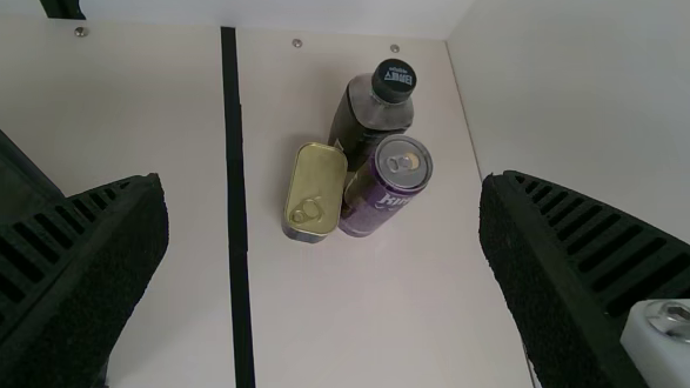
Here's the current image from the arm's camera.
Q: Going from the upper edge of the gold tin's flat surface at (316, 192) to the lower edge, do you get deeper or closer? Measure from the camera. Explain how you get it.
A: Normal (right, down, forward): (0.22, -0.31, -0.92)
Result: Closer
